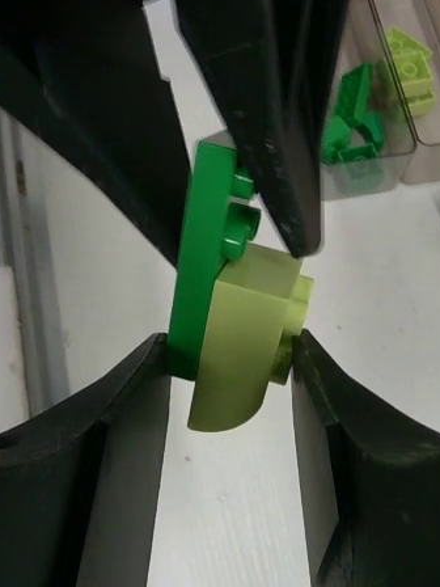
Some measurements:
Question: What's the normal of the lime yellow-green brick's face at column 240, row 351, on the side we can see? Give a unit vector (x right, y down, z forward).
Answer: (-0.19, 0.37, -0.91)

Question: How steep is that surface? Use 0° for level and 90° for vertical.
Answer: 40 deg.

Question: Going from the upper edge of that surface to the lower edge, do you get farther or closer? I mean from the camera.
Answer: Farther.

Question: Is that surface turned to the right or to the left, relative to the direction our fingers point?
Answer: Left.

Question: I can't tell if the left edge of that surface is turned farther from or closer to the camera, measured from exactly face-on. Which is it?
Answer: Farther.

